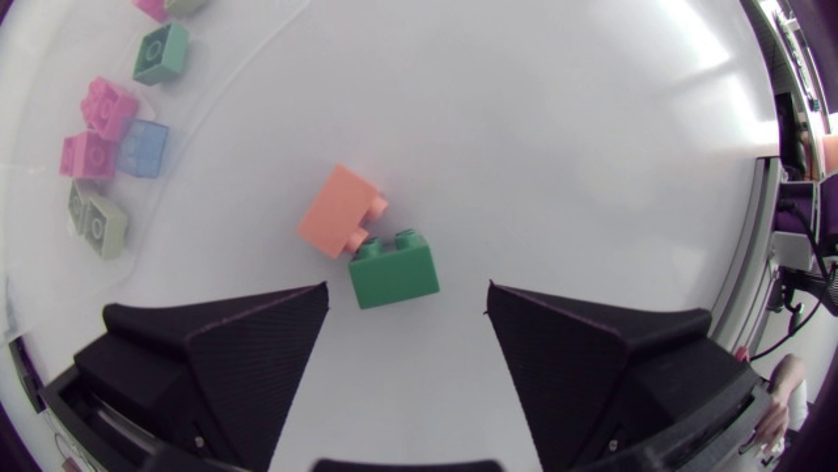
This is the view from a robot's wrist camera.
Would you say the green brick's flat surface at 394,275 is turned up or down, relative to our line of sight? down
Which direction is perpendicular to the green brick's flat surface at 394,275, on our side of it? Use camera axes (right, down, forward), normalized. (0.07, 0.13, -0.99)
